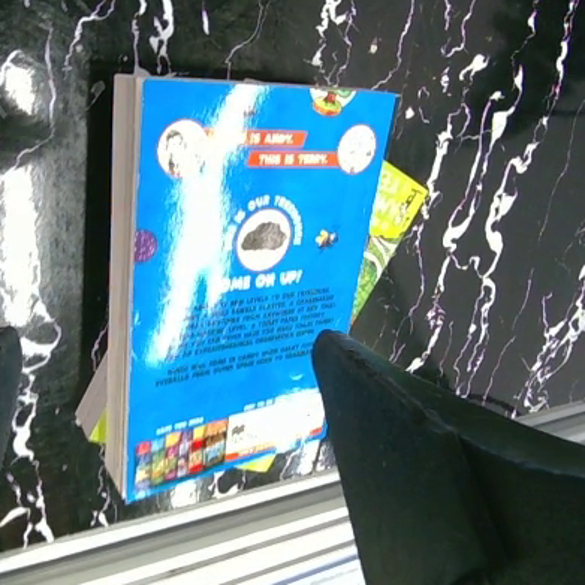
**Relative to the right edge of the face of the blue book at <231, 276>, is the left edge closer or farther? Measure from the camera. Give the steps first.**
Normal (right, down, forward): (0.59, 0.38, -0.72)
Result: Closer.

